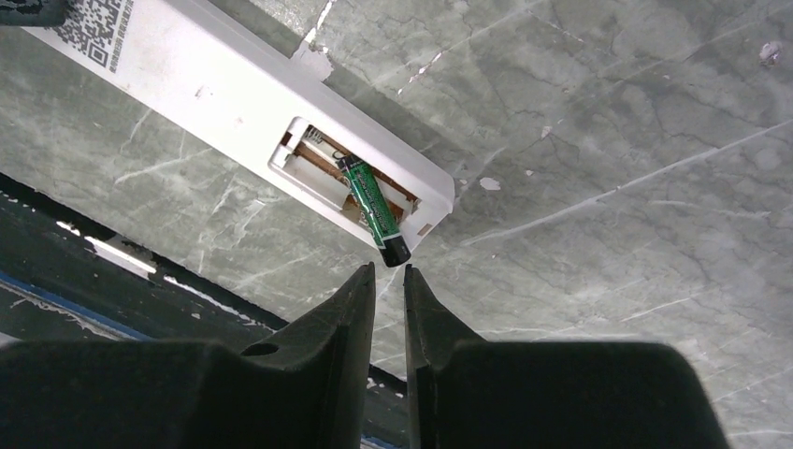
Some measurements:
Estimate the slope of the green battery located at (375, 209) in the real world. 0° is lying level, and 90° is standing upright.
21 deg
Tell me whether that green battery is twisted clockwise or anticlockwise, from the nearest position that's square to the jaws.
anticlockwise
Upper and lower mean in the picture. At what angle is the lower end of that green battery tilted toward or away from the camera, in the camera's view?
8 deg away from the camera
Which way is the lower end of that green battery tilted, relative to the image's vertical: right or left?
right
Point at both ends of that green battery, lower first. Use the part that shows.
(400, 264) and (350, 154)
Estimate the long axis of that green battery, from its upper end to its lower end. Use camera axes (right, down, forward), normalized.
(0.40, 0.90, 0.18)
